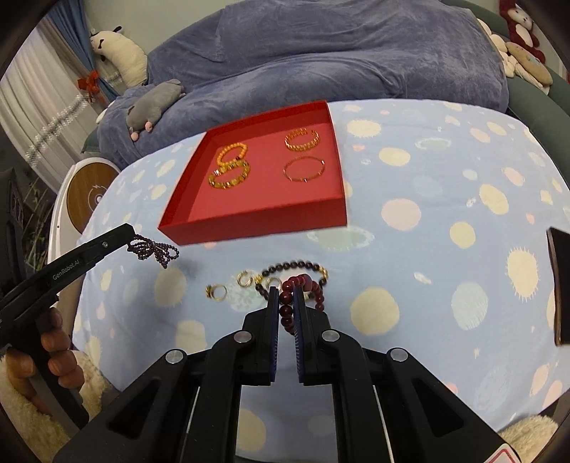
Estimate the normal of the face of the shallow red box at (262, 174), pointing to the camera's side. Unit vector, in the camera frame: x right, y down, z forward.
(-0.28, -0.53, -0.80)
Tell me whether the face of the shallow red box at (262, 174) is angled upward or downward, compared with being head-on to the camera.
Upward.
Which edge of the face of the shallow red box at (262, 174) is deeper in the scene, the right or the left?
The left edge.
